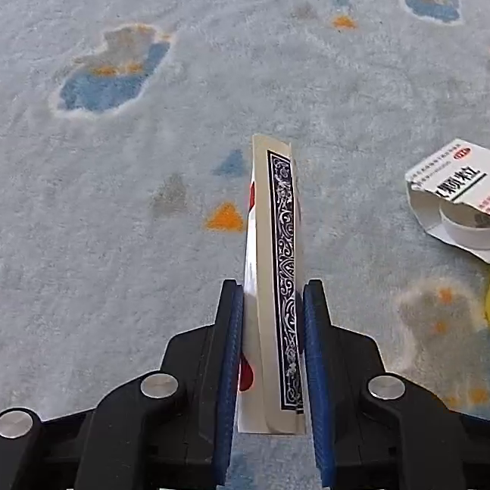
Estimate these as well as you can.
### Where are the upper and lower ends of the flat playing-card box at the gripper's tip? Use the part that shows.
column 274, row 134 and column 272, row 435

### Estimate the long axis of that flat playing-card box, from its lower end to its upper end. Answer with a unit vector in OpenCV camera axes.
[0.04, -0.86, 0.50]

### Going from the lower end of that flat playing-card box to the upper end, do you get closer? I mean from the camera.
no

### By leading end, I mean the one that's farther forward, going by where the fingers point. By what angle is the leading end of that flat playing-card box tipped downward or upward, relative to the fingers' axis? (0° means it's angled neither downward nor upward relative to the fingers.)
38 degrees up

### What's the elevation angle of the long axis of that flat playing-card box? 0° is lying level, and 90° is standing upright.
1 degree

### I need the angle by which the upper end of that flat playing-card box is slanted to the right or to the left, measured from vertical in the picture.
0 degrees

